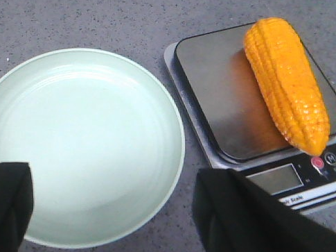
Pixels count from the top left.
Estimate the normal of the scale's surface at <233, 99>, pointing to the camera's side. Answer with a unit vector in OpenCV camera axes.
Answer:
(0.17, -0.42, -0.89)
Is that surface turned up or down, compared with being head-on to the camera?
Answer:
Up
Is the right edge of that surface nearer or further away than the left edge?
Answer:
Further away
